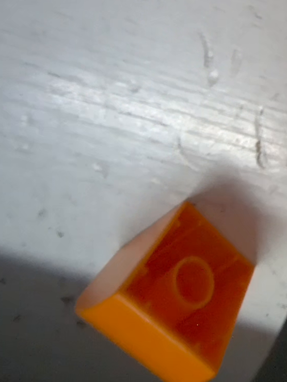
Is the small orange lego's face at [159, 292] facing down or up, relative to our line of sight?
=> up
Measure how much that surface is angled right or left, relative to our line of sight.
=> right by 38 deg
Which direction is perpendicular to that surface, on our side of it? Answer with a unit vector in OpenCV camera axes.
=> x=0.57, y=-0.42, z=-0.71
